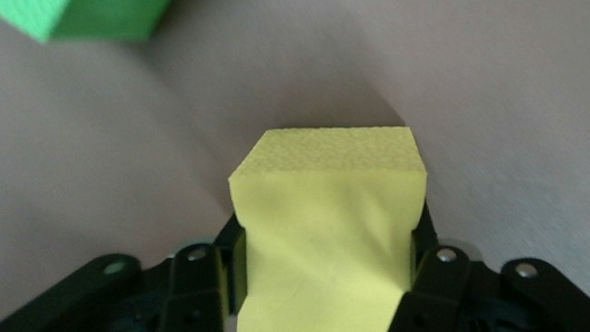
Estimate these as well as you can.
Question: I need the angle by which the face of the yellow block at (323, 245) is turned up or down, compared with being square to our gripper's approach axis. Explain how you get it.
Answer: Normal (right, down, forward): [-0.16, 0.30, -0.94]
Fingers: [0.15, -0.30, 0.94]
Result: 0 deg.

